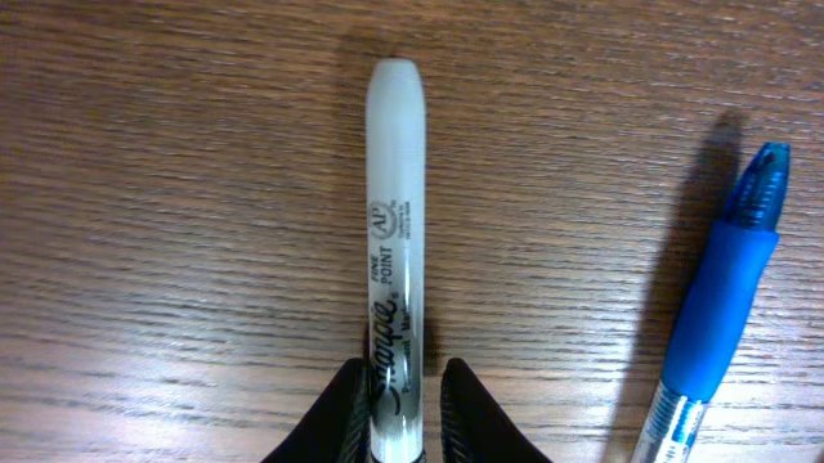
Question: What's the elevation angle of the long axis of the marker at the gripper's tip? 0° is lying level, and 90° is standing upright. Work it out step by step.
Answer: Ends: upper [396, 58]; lower [396, 462]
Axis, lower to upper (right, down, forward): x=0.01, y=-0.96, z=-0.26
Up: x=0.02, y=0.30, z=-0.95
Result: 2 degrees.

